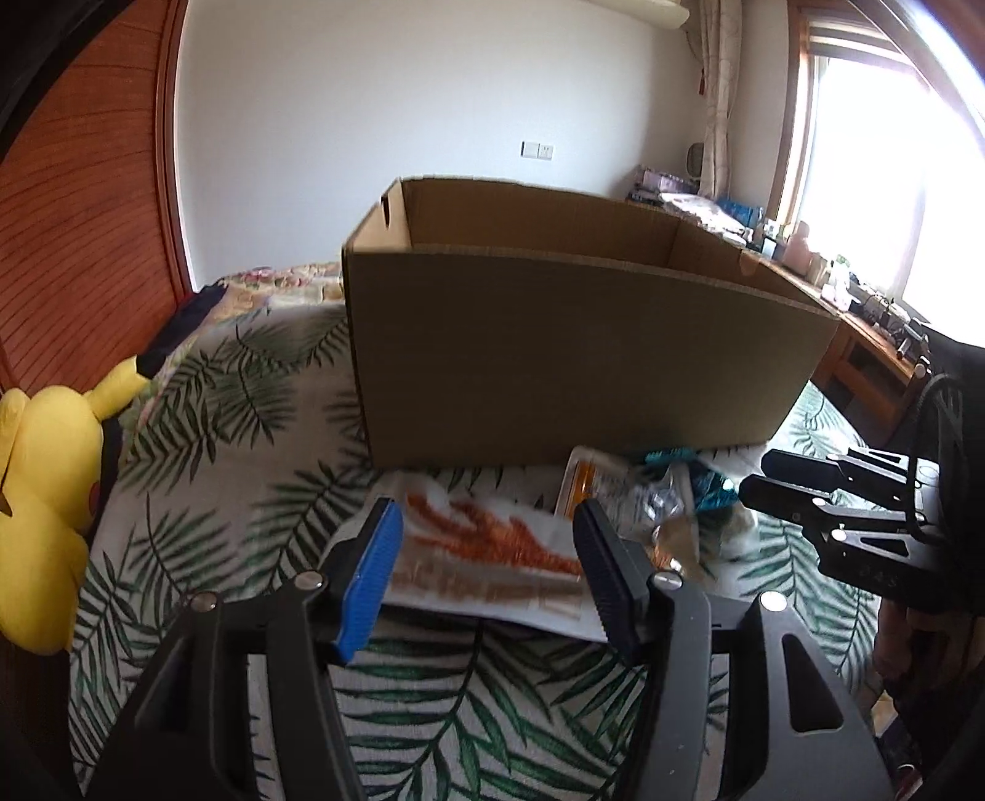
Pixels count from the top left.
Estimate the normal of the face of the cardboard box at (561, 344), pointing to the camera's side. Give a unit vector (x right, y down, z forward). x=0.14, y=0.68, z=-0.72
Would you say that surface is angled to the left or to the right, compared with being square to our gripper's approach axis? right
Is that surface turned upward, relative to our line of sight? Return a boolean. false
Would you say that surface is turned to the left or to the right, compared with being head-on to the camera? right
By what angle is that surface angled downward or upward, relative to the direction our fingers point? down by 29 degrees
